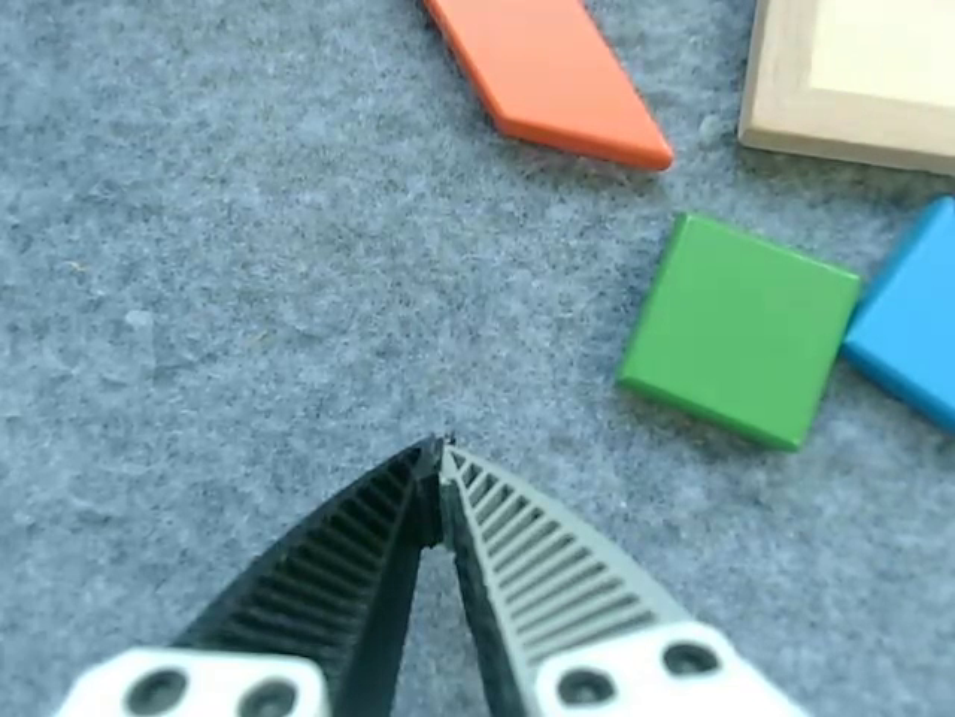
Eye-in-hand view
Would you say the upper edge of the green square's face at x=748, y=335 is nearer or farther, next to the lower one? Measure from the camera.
farther
